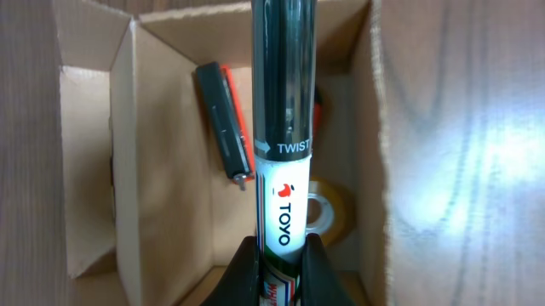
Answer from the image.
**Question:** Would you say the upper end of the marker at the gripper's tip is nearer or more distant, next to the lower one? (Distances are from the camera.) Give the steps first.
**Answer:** Ends: upper column 284, row 0; lower column 280, row 305
Axis, lower to upper (right, down, forward): (0.00, -0.96, -0.29)
Result: Nearer

